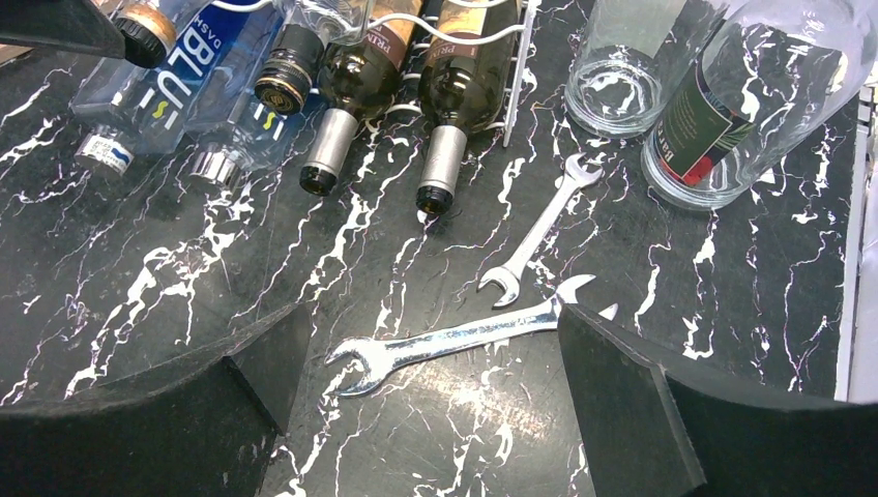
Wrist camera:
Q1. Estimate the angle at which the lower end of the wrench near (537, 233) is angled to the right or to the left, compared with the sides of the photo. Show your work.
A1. Ends: lower (488, 304); upper (589, 157)
Result: to the left by 34 deg

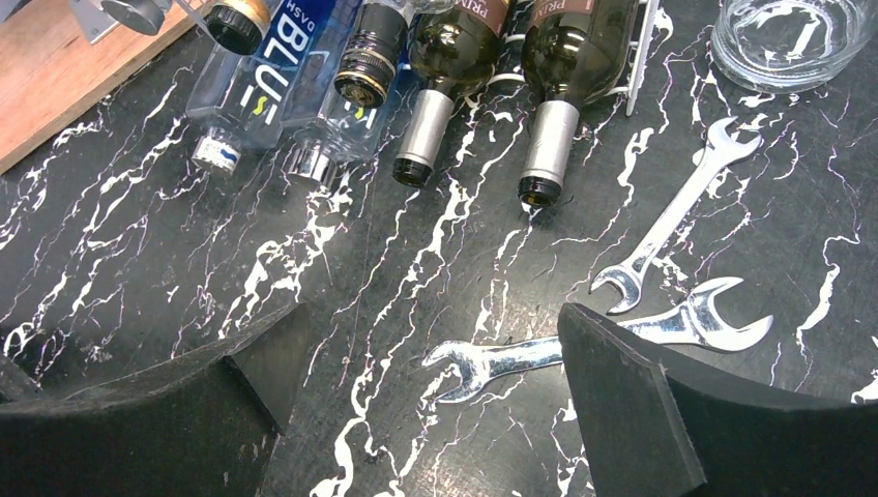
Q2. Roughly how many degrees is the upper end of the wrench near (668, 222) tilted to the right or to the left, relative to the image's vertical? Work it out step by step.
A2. Ends: upper (743, 120); lower (602, 310)
Result: to the right by 37 deg

